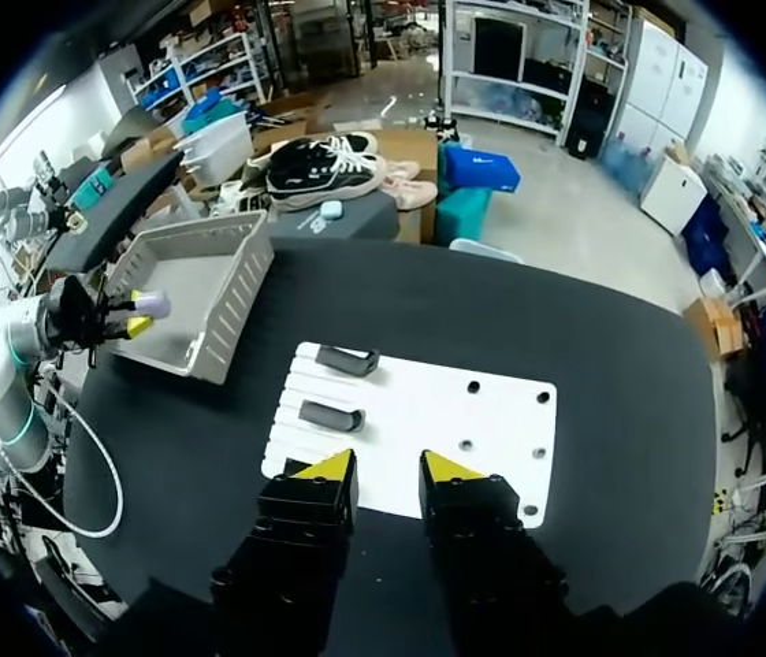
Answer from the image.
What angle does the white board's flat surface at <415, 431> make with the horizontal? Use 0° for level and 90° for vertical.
0°.
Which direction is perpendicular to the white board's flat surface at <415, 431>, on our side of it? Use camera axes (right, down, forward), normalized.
[-0.08, -0.48, -0.88]
